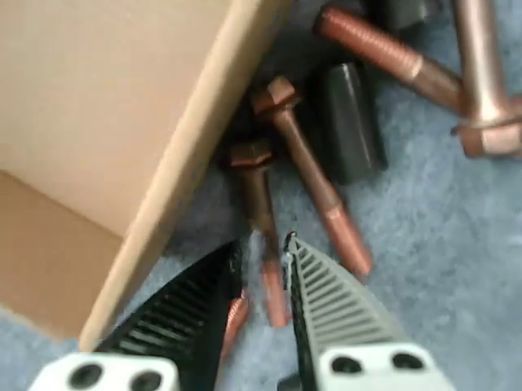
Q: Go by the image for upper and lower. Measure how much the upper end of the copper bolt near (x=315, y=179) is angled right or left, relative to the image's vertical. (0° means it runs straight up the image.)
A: Left by 27 degrees.
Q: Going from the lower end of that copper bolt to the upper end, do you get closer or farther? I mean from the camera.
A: Closer.
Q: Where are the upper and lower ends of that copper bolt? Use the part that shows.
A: (x=266, y=84) and (x=365, y=277)
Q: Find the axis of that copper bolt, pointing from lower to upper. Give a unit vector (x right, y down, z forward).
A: x=-0.48, y=-0.83, z=-0.29
